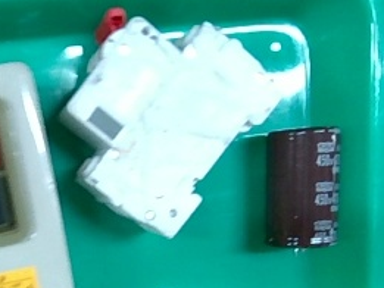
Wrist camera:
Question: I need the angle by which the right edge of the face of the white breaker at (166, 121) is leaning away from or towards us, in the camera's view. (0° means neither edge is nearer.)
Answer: away by 17°

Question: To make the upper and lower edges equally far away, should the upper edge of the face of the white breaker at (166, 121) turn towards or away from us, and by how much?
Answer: turn it towards us by 5°

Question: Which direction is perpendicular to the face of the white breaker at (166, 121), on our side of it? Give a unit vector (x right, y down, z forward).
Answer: x=0.34, y=-0.05, z=-0.94

